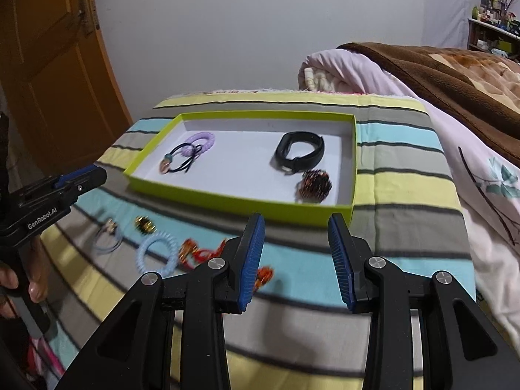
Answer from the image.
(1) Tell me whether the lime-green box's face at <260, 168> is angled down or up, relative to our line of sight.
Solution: up
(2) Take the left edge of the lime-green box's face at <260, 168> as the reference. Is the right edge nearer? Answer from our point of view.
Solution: yes
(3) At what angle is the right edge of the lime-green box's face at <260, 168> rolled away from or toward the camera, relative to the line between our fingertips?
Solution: 5° toward the camera
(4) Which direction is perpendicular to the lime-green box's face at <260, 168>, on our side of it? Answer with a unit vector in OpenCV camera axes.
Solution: (-0.19, -0.65, -0.74)
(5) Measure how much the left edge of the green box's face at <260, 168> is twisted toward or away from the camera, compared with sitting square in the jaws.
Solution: 5° away from the camera
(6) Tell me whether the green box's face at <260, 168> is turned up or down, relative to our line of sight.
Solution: up
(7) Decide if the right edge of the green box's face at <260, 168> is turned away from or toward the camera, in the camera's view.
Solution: toward the camera
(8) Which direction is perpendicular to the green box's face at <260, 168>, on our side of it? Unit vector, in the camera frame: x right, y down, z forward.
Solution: (-0.19, -0.65, -0.74)
